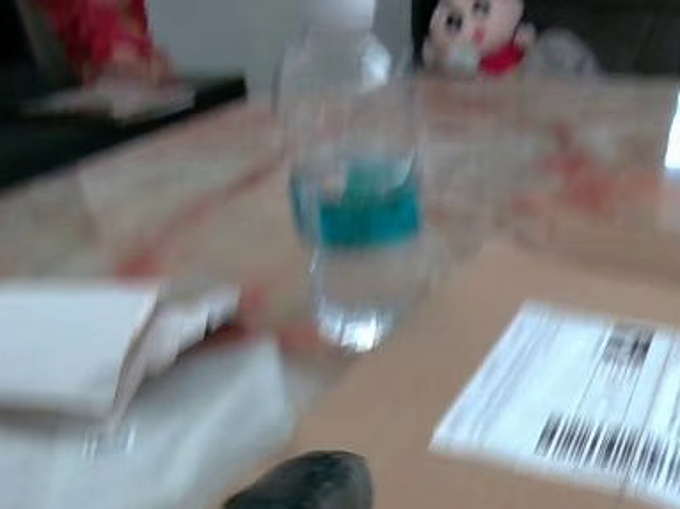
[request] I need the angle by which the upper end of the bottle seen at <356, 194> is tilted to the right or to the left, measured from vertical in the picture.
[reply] 7 degrees to the left
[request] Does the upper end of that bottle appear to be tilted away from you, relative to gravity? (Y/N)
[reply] Y
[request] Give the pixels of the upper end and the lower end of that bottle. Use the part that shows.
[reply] <334, 16> and <375, 350>
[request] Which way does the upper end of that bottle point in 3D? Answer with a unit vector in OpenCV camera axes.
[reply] [-0.11, -0.98, -0.15]
